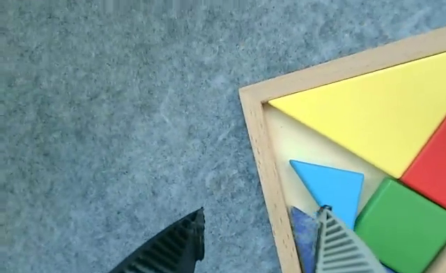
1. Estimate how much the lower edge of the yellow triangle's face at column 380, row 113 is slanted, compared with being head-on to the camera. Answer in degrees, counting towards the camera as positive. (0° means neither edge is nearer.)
4
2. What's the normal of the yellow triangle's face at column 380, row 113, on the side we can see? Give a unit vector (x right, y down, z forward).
[-0.24, -0.01, -0.97]
